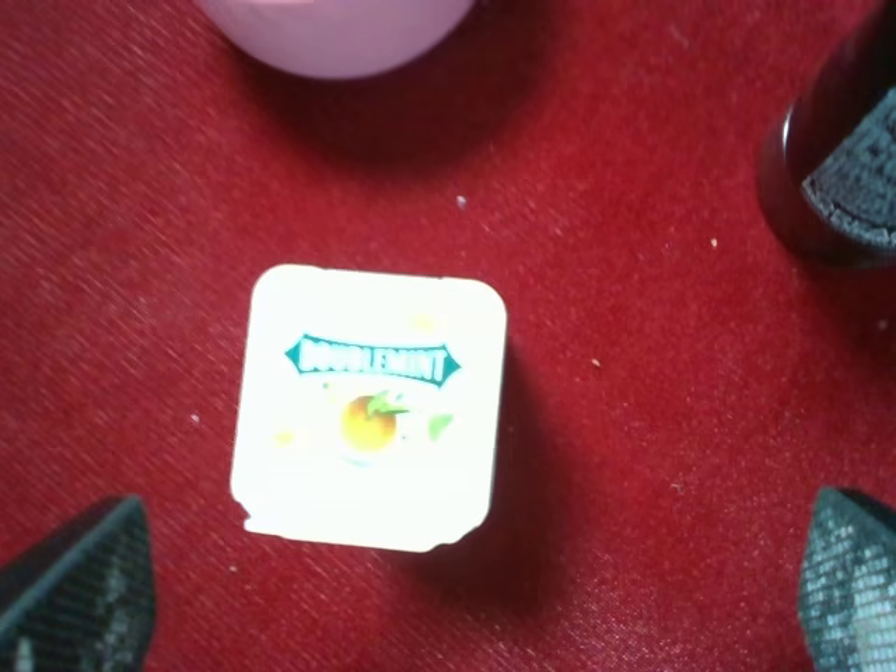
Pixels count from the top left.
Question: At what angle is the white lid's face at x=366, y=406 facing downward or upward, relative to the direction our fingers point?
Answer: 27 degrees upward.

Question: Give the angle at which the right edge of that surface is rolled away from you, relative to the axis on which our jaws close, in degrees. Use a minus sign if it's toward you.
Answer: -5

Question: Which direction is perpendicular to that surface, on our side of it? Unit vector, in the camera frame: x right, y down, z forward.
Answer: x=-0.05, y=-0.08, z=-1.00

